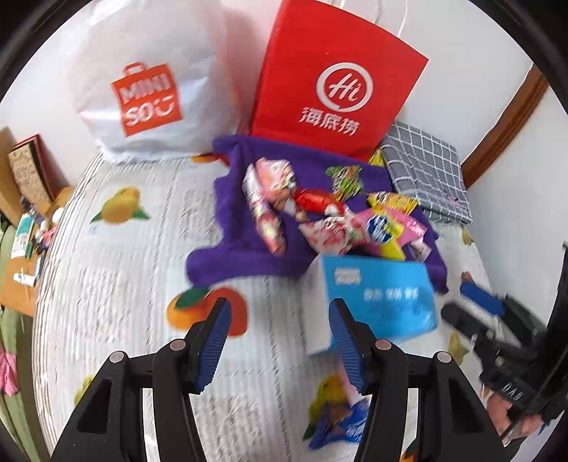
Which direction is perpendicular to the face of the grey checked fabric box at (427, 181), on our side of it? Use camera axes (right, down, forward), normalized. (0.33, -0.42, -0.85)
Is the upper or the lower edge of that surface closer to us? Lower.
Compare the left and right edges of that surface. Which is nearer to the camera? Left.
